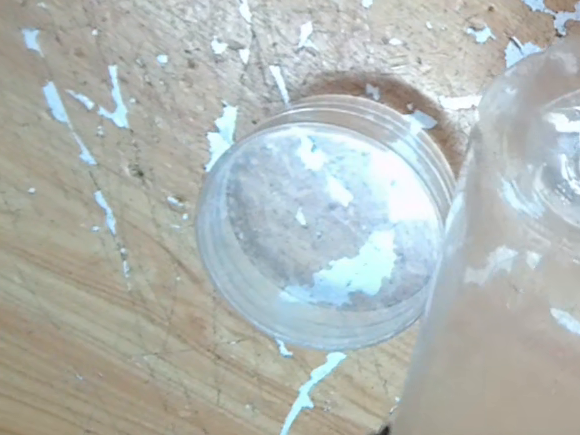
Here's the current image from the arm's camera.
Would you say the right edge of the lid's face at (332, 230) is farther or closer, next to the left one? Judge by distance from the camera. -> Closer.
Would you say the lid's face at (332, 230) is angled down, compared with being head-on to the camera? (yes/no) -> Yes.
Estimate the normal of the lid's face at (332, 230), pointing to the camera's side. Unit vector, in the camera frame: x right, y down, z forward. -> [-0.36, 0.47, -0.81]
